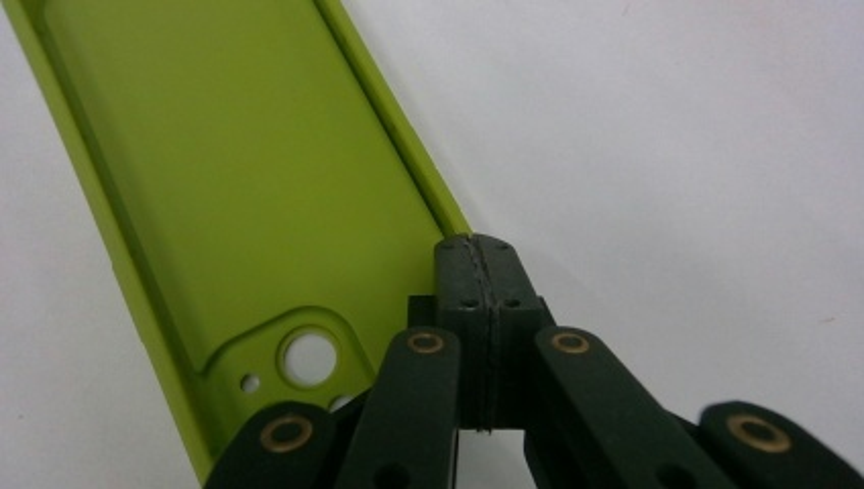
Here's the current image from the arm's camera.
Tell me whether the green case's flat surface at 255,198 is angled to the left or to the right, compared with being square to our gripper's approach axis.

right

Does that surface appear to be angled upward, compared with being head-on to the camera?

yes

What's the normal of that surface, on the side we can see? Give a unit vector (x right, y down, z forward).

[0.18, -0.23, -0.96]

